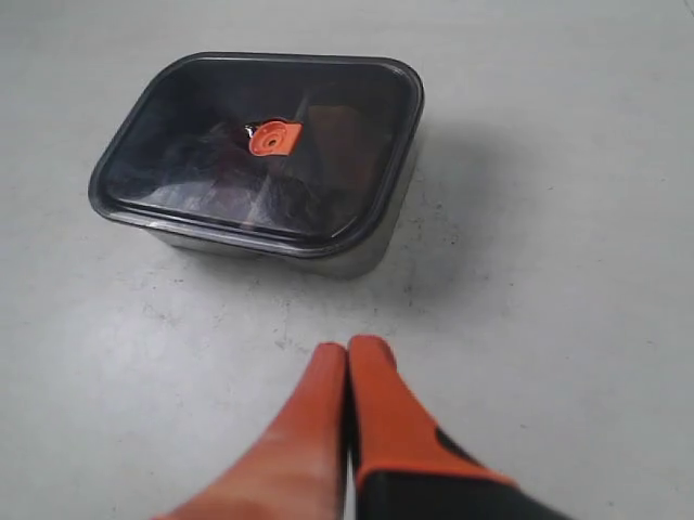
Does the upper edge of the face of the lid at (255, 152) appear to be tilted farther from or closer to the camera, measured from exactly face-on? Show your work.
Normal (right, down, forward): [-0.25, -0.48, -0.84]
Result: farther from the camera

